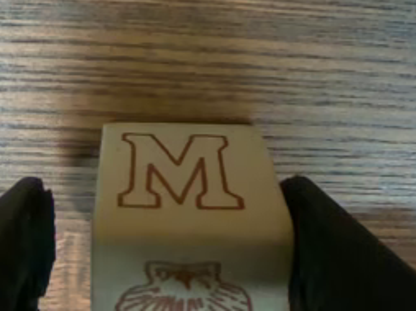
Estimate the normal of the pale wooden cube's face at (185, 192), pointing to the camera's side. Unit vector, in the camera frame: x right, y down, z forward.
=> (0.08, -0.77, -0.63)
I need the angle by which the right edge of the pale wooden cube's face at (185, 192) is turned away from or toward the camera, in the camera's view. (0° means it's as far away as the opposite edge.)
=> 5 degrees away
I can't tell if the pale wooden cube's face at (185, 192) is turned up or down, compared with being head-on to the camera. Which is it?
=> Up
